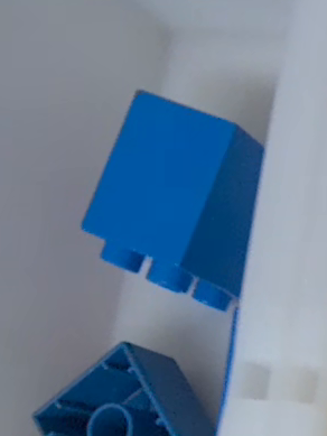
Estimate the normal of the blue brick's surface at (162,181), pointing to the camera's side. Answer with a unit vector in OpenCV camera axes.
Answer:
x=-0.60, y=-0.34, z=-0.73
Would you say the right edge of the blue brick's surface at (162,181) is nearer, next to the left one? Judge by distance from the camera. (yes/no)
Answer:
yes
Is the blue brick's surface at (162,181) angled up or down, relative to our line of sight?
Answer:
up
